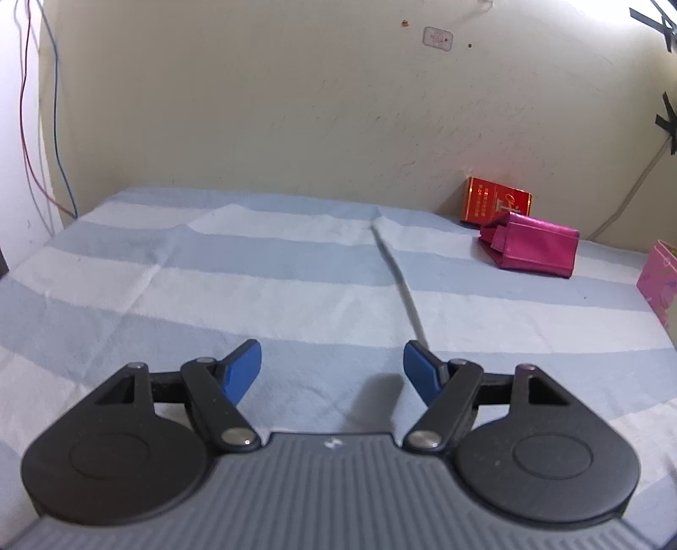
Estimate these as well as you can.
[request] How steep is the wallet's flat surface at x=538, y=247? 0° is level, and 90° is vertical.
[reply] 67 degrees
